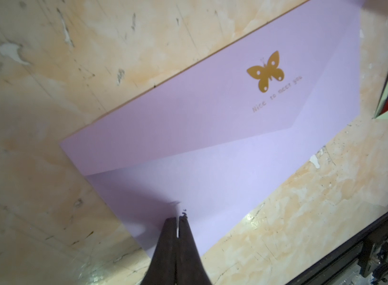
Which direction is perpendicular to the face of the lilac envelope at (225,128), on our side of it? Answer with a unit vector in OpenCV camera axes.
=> (0.48, 0.25, -0.84)
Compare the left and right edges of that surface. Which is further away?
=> right
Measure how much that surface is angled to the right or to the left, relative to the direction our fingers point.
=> 22 deg right
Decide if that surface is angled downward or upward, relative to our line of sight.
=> down
